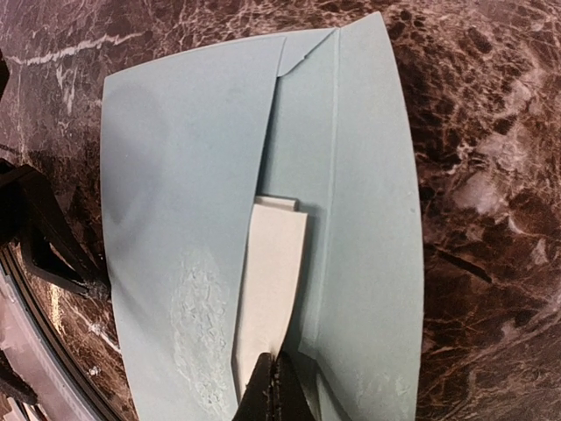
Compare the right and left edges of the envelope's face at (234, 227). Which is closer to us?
The right edge
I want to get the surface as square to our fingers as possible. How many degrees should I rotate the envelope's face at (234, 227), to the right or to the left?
Turn it to the right by 29 degrees
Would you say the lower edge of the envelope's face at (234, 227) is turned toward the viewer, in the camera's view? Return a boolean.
False
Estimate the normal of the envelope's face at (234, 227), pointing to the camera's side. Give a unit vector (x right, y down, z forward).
[-0.45, 0.11, -0.89]
